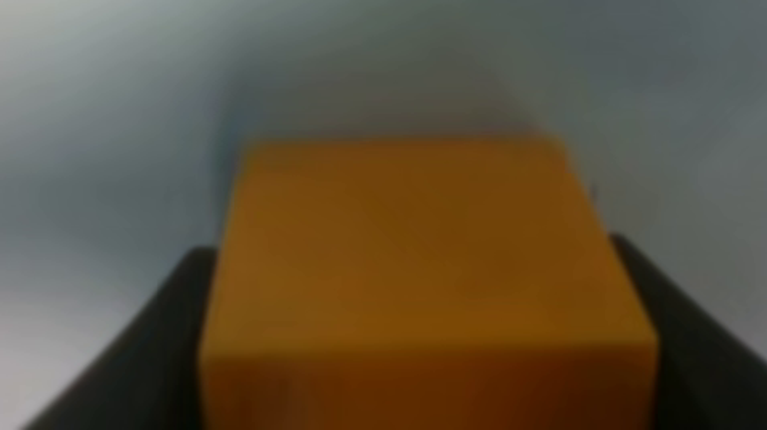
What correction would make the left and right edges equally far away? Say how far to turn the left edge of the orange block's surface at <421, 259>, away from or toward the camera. Turn it 5 degrees away from the camera
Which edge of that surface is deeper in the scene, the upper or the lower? The upper edge
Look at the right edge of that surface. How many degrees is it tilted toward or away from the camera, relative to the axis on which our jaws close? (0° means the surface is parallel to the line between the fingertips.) 0 degrees
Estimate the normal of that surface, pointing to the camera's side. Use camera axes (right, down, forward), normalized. x=0.03, y=-0.84, z=-0.55
